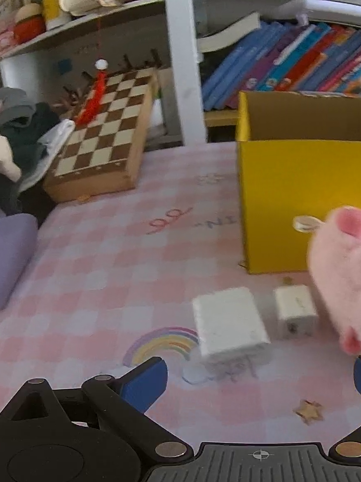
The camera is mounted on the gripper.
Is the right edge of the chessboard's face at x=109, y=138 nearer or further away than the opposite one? Nearer
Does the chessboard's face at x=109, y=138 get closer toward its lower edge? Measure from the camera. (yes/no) Yes
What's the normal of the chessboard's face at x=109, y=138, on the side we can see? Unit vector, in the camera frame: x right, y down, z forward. (-0.23, -0.45, -0.86)
